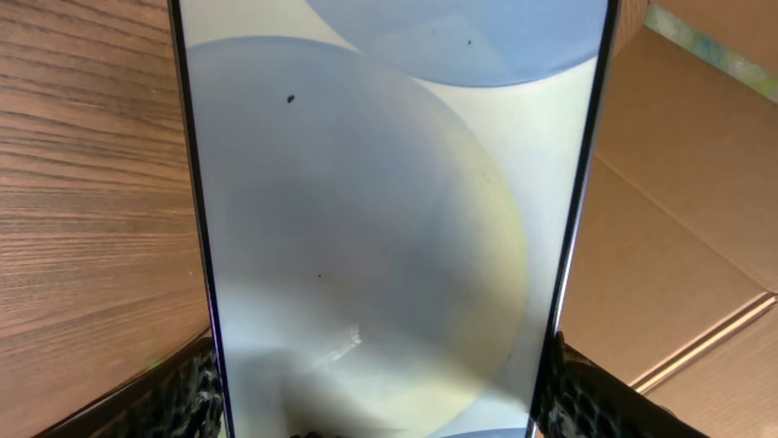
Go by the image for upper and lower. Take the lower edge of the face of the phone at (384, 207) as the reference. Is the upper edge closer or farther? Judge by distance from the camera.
closer
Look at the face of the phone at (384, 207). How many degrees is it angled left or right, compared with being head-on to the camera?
1° left
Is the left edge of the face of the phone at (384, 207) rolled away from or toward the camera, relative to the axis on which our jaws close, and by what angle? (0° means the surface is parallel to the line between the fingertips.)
0°
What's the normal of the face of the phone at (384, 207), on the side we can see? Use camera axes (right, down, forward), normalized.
x=0.00, y=0.33, z=-0.94
